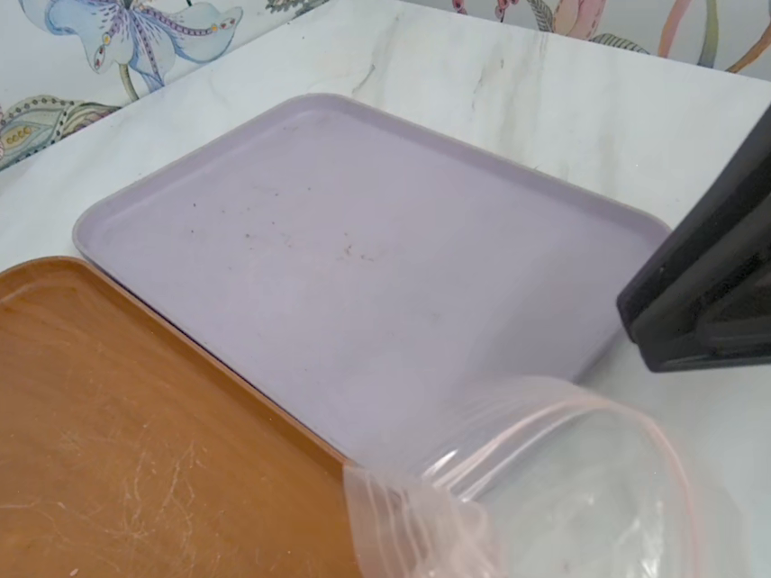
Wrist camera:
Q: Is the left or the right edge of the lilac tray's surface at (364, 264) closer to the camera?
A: The right edge
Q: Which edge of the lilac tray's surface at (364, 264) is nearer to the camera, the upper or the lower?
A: The lower edge
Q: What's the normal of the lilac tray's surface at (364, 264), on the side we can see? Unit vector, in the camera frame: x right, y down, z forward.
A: x=-0.08, y=-0.79, z=-0.61
